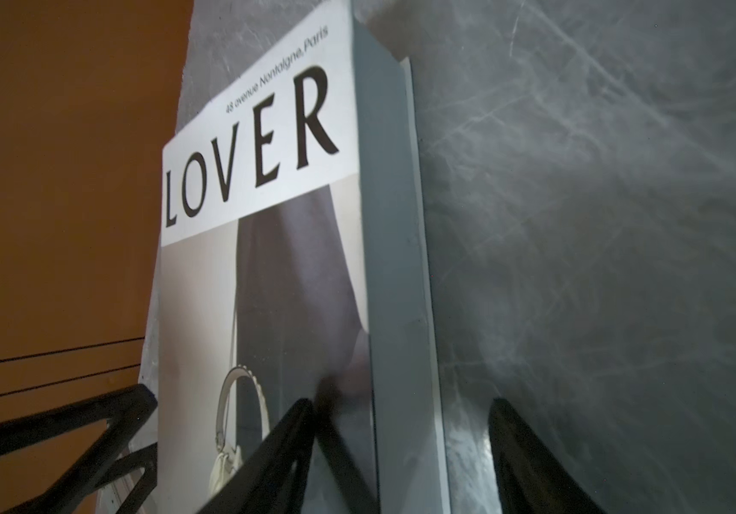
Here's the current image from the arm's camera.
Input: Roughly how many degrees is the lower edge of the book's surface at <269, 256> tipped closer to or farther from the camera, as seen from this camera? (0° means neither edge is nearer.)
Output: closer to the camera by 3 degrees
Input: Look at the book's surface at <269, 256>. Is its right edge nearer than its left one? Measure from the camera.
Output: yes
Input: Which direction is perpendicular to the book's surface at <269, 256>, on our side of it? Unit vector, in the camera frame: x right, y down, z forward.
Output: [-0.64, -0.03, -0.77]
